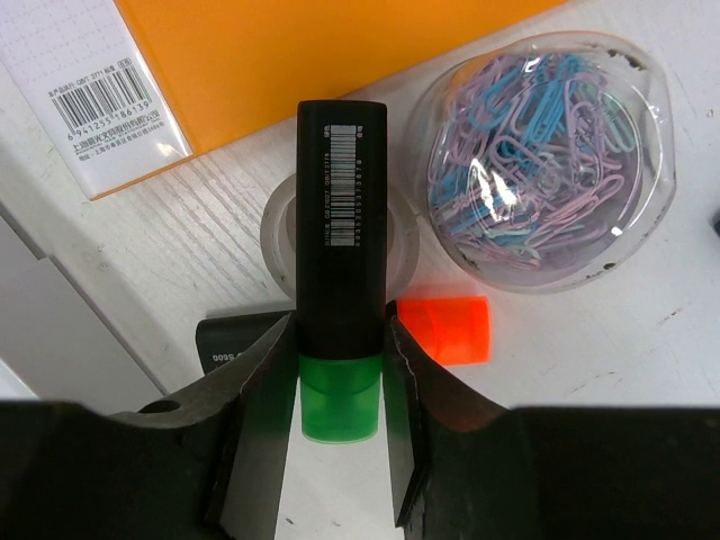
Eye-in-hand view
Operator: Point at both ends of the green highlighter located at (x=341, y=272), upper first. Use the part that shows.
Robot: (x=342, y=100) and (x=341, y=442)
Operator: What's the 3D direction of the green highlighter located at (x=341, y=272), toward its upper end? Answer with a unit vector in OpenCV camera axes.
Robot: [0.01, -0.97, -0.23]
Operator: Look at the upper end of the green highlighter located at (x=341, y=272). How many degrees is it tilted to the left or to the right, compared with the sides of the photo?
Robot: 0°
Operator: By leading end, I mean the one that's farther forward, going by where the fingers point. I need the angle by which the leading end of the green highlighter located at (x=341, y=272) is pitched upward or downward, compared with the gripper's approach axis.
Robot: Up by 53°
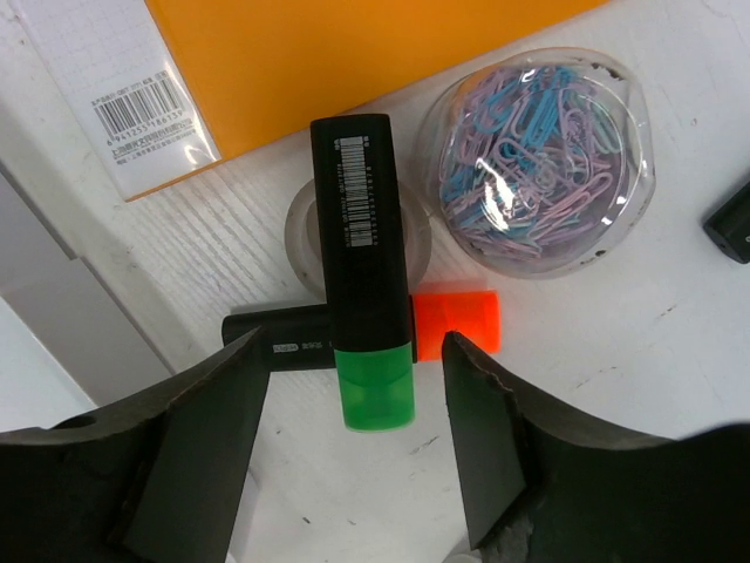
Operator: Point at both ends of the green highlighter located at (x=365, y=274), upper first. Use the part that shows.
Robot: (x=348, y=115) and (x=381, y=431)
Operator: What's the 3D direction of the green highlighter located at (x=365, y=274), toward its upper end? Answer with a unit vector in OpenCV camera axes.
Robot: [-0.09, -0.96, -0.27]
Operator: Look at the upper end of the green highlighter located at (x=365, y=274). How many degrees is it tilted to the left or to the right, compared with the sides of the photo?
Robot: Left by 6°
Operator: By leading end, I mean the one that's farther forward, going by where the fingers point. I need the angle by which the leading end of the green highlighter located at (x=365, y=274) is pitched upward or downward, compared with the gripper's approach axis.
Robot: Up by 56°
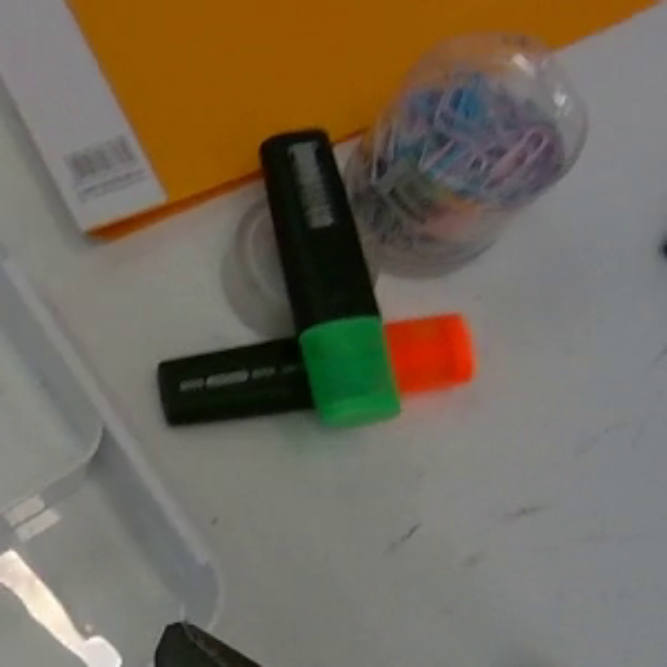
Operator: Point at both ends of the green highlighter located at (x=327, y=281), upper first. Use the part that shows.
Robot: (x=291, y=129) and (x=360, y=424)
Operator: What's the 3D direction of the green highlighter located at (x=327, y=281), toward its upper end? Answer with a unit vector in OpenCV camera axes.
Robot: [-0.23, -0.90, 0.36]
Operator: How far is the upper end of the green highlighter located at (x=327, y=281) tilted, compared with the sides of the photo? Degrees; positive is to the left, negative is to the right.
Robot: 13
